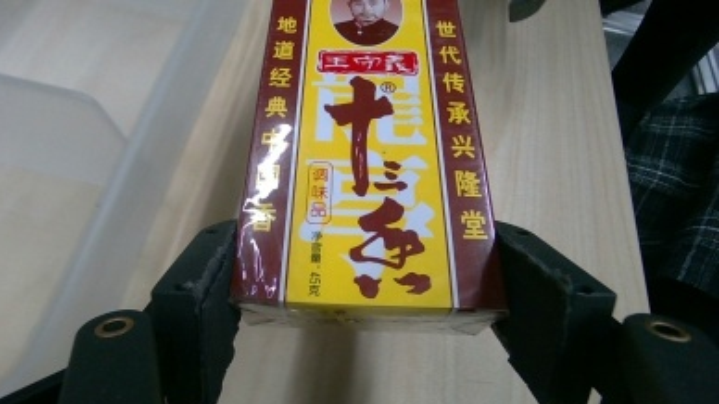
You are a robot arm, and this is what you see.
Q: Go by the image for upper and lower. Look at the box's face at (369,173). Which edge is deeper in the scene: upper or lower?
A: The upper edge
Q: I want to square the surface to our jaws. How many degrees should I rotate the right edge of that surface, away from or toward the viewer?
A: Turn it away from the viewer by 1 deg
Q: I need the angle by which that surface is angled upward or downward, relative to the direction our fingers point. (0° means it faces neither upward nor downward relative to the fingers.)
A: Upward by 43 deg
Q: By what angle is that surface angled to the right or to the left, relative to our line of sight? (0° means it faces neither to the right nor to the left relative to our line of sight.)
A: To the right by 5 deg
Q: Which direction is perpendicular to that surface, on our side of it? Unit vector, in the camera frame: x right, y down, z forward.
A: [0.05, -0.46, -0.89]
